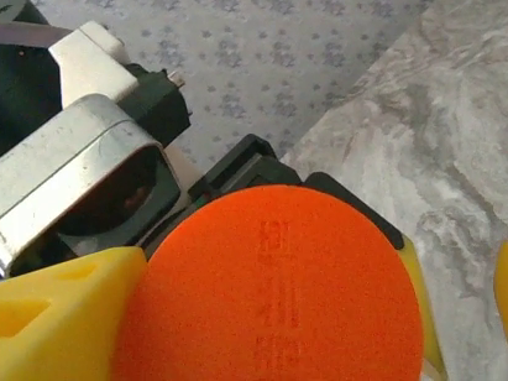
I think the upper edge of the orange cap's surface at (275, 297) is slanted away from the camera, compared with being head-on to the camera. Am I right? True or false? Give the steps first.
Normal (right, down, forward): [-0.12, -0.34, -0.93]
Result: true
